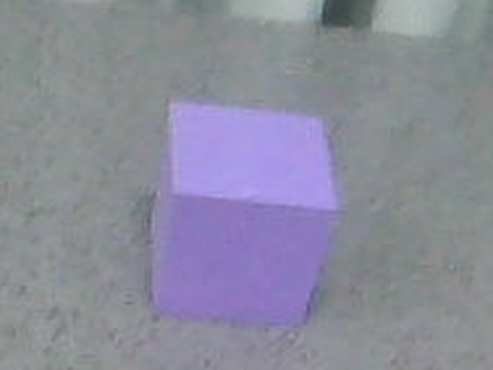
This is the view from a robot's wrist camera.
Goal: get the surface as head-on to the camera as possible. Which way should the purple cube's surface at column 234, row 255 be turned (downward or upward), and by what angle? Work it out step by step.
Normal (right, down, forward): [0.04, 0.60, -0.80]
Result: turn it up by 40°

